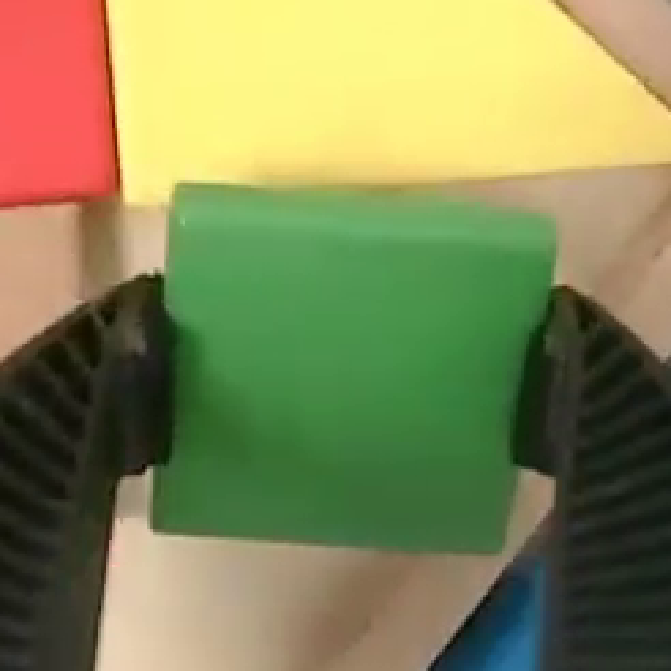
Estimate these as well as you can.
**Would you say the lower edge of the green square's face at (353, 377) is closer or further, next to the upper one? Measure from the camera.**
Further.

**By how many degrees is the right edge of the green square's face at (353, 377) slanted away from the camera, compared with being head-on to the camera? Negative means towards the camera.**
4

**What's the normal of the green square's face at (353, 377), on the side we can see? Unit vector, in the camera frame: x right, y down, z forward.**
(0.05, 0.37, -0.93)

